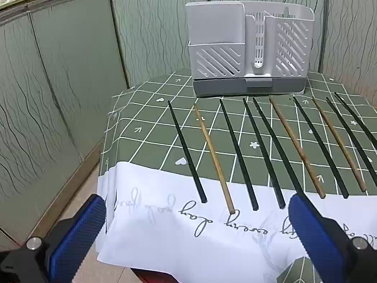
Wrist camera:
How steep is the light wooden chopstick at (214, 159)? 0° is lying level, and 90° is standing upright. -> 1°
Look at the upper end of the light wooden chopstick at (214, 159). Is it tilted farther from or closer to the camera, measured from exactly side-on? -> farther from the camera
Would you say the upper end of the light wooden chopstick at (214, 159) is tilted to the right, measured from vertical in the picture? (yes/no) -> no
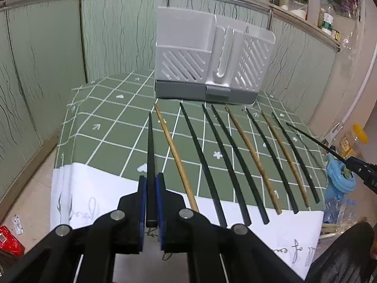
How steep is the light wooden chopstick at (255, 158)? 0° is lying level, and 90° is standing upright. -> 1°
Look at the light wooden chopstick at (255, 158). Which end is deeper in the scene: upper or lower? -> the upper end
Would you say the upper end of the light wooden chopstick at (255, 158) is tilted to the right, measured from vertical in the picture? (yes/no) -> no
